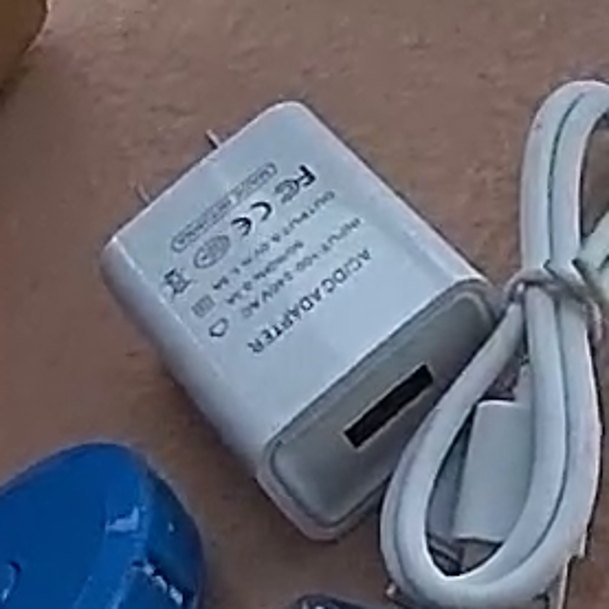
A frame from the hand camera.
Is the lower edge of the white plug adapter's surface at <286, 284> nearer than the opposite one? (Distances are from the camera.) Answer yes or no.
yes
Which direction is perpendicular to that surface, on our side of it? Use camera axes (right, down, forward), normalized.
(-0.40, -0.57, -0.72)
